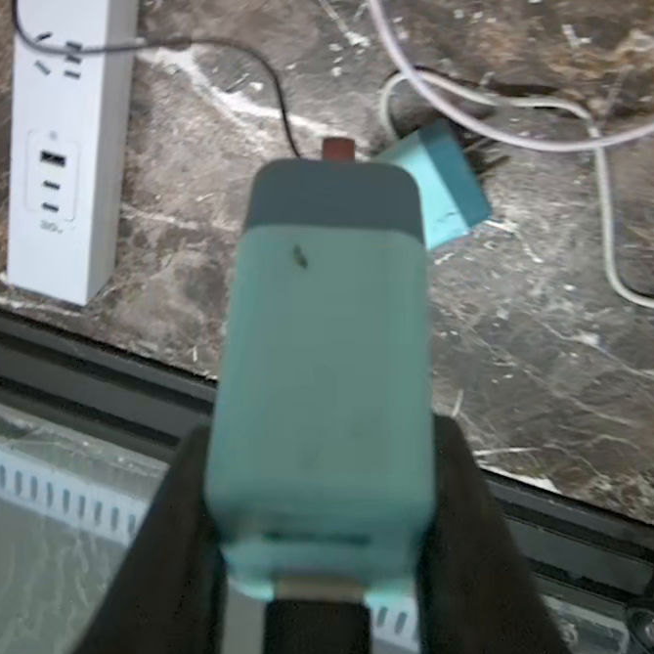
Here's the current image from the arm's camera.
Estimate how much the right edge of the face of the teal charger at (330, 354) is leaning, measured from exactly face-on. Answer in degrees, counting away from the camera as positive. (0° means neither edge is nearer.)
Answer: 0
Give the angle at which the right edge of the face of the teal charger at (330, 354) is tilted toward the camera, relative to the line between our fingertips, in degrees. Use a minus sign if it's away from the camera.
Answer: 1
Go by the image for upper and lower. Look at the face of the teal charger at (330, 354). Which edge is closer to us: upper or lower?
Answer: lower
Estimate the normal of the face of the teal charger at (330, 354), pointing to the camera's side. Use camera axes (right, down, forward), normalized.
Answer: [0.00, -0.43, -0.90]
